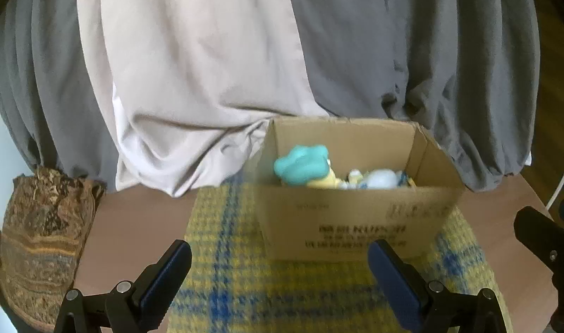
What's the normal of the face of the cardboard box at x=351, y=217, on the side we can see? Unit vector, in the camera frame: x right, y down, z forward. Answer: (-0.12, 0.62, -0.77)
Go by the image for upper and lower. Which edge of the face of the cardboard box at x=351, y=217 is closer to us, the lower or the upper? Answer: upper
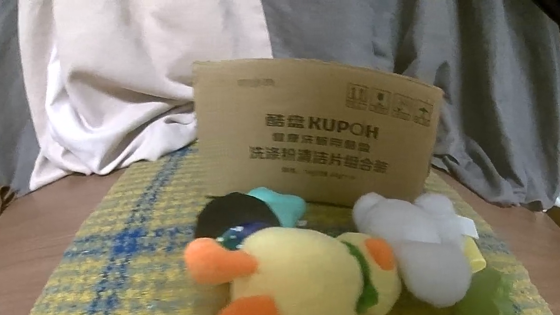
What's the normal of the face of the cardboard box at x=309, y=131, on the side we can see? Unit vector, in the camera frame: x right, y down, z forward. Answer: (-0.07, 0.34, -0.94)
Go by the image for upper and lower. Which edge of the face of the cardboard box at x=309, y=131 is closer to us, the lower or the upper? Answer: upper
